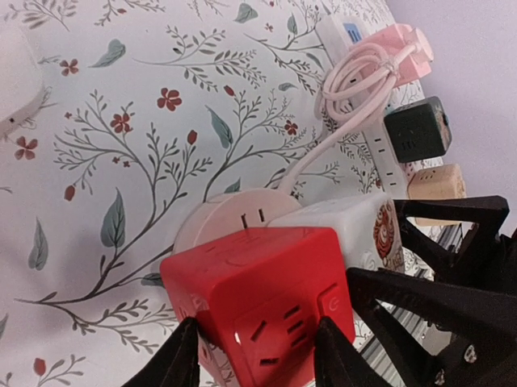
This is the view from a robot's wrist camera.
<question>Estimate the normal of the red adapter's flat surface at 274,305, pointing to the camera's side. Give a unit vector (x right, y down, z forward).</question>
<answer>[0.52, -0.12, -0.85]</answer>
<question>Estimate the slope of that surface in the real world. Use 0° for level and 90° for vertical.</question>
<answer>5 degrees</answer>
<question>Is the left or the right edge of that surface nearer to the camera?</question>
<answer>The left edge</answer>
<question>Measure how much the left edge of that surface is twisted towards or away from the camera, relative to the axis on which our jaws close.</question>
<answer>Towards the camera by 31 degrees</answer>
